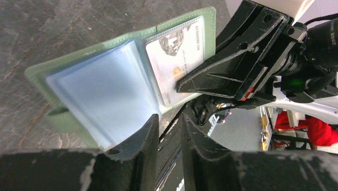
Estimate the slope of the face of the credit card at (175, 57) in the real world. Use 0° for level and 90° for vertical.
40 deg
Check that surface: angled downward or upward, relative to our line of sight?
Down
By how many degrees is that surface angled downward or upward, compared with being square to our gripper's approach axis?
Up by 10 deg
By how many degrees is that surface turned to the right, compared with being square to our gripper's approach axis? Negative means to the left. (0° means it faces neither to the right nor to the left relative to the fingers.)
24
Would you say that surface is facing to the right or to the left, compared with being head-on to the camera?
Right
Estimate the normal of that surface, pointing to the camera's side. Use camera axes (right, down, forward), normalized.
x=0.40, y=0.59, z=-0.70
